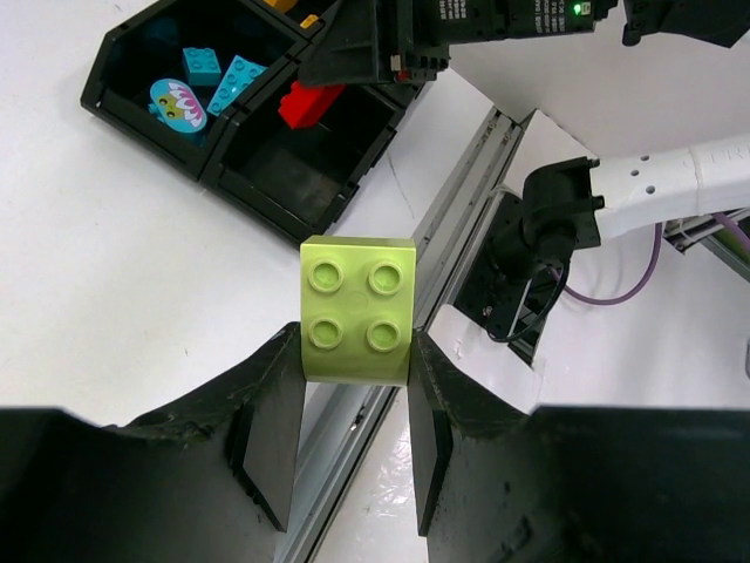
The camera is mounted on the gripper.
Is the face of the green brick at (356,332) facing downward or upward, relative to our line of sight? downward
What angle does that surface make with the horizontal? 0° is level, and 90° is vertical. 46 degrees
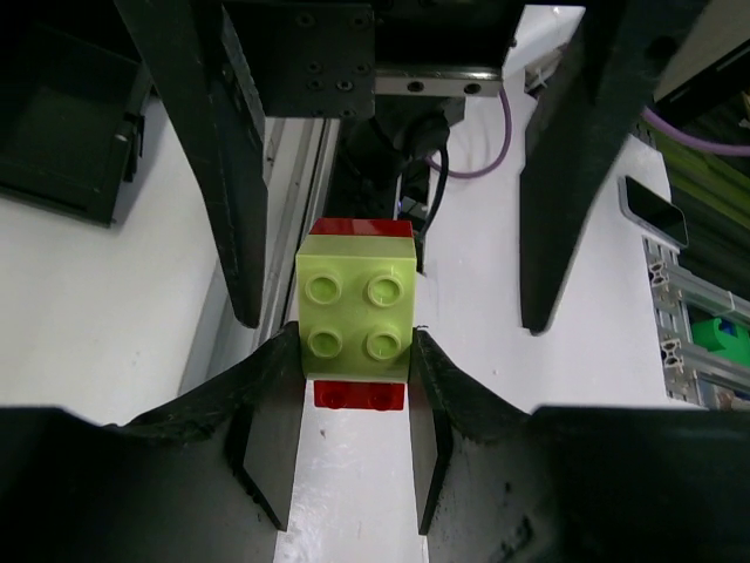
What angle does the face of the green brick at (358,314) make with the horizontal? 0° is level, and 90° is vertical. 52 degrees
